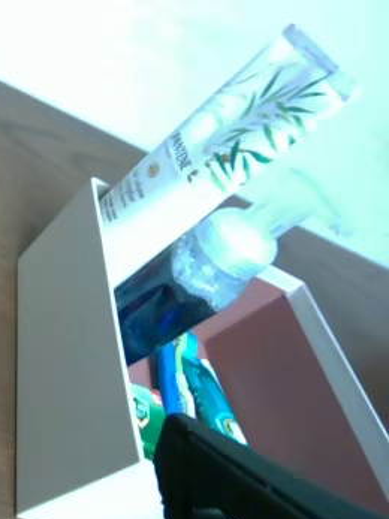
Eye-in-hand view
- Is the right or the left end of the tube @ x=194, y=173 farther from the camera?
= the left end
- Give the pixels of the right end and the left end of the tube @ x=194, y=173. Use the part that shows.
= x=329, y=50 and x=91, y=267
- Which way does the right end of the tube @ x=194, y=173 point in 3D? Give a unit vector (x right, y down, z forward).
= x=0.71, y=-0.63, z=-0.33
